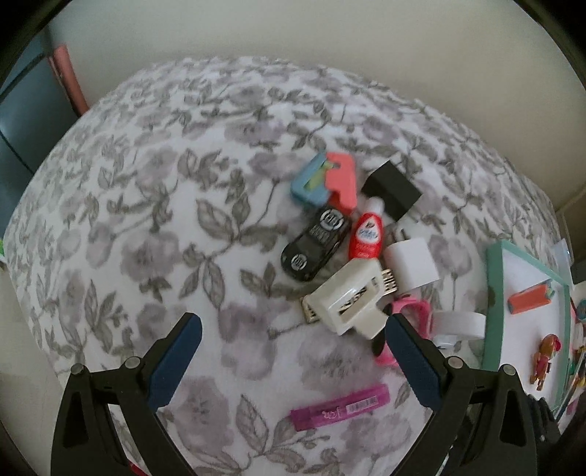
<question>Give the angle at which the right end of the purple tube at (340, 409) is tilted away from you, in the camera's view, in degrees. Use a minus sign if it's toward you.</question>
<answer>11</answer>
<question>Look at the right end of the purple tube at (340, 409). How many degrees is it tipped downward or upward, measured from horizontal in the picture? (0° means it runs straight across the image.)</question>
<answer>Up by 18°</answer>
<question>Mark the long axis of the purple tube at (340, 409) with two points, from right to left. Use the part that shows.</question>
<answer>(389, 390) and (290, 422)</answer>
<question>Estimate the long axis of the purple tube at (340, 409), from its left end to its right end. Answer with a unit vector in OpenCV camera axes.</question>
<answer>[0.97, -0.18, 0.16]</answer>
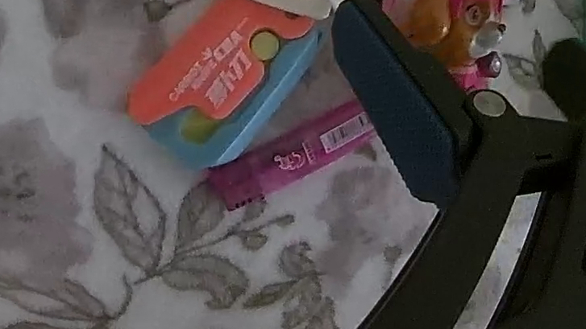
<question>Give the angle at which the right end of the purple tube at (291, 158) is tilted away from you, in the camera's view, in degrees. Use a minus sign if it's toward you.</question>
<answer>11</answer>
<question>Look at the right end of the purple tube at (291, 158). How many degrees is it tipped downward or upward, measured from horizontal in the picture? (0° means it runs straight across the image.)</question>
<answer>Up by 28°</answer>
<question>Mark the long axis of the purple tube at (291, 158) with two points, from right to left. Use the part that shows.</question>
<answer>(366, 115) and (213, 196)</answer>
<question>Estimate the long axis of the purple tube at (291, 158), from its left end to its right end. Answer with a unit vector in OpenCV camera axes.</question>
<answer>[0.87, -0.46, 0.18]</answer>
